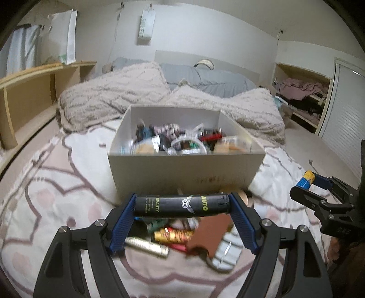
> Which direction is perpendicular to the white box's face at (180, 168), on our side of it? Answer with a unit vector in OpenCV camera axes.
[0.19, 0.53, -0.83]
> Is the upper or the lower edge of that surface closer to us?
The upper edge.
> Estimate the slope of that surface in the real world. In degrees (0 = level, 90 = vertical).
89 degrees.
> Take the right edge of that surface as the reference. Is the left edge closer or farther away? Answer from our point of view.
Closer.
